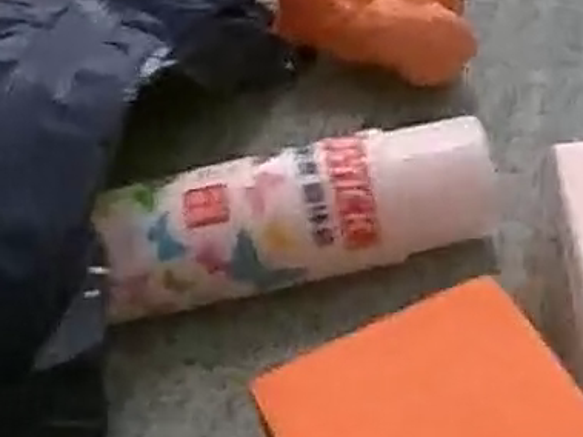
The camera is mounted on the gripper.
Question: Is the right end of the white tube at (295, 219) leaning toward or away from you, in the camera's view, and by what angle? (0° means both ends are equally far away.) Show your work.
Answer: Ends: right (495, 172); left (96, 268)
Axis, left to right (right, down, forward): [0.97, -0.23, -0.03]
Result: 2° toward me

